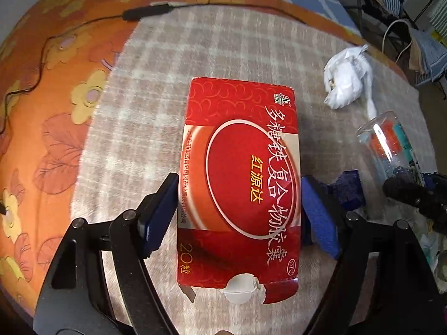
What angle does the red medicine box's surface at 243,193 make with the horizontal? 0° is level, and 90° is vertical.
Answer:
6 deg
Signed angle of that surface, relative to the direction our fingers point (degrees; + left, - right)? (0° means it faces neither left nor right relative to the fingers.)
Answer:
-11
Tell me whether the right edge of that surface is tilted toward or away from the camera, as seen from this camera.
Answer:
Away from the camera
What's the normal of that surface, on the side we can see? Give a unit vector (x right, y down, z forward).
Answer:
(0.09, -0.16, -0.98)
